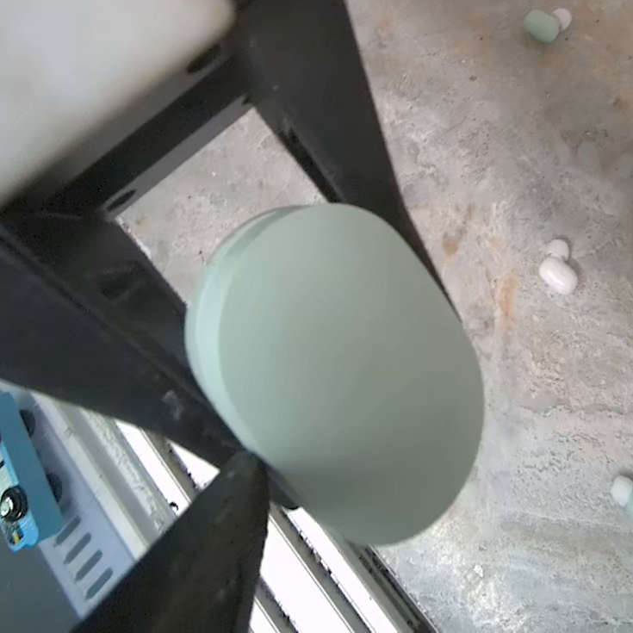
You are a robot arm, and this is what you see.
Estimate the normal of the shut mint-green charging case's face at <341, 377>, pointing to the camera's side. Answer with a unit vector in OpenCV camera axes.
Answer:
[0.21, 0.14, -0.97]
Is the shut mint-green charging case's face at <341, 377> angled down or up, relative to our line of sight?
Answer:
Down
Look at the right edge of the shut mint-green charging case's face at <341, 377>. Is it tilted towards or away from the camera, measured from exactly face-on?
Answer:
Away
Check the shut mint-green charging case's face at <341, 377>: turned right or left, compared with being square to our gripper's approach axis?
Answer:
Right
